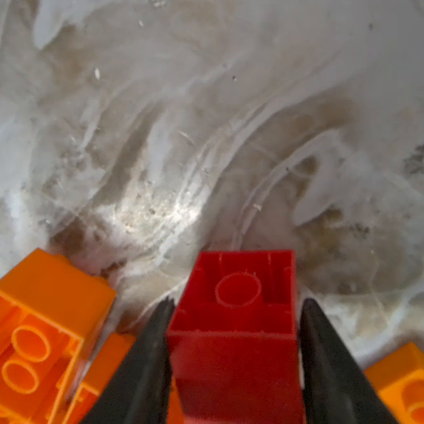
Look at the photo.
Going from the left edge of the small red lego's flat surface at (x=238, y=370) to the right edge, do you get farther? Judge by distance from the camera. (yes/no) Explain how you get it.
Normal (right, down, forward): [-0.21, 0.48, -0.85]
Result: No
